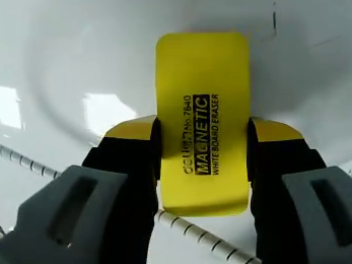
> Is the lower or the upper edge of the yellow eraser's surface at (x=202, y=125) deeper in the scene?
lower
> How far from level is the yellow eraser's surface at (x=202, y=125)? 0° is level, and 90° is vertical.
6°
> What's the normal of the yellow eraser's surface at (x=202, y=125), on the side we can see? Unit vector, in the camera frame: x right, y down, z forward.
[-0.13, 0.24, -0.96]
